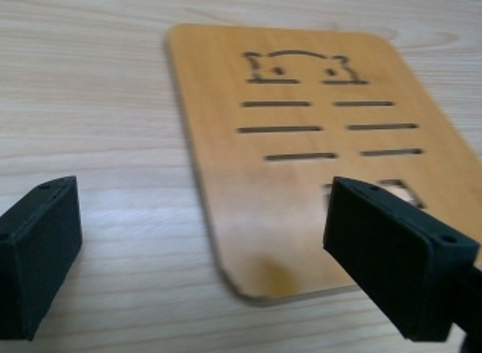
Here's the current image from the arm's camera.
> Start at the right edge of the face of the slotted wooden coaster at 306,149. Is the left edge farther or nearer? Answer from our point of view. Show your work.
Normal (right, down, forward): x=0.34, y=-0.50, z=-0.80
Result: nearer
